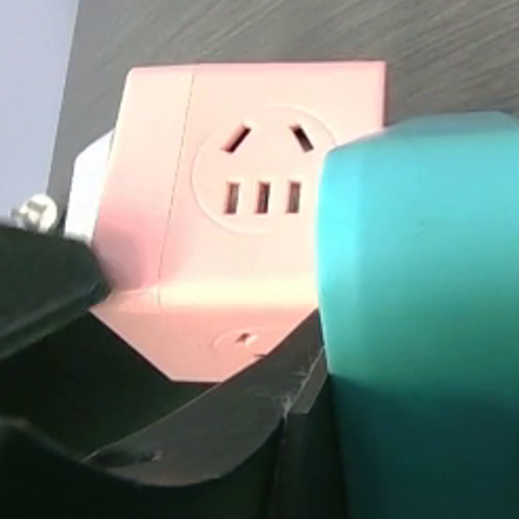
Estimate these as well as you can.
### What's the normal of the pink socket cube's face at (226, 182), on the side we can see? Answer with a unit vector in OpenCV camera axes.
x=-0.24, y=-0.36, z=-0.90

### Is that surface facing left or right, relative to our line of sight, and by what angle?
Left by 18 degrees

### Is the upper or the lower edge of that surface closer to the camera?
Lower

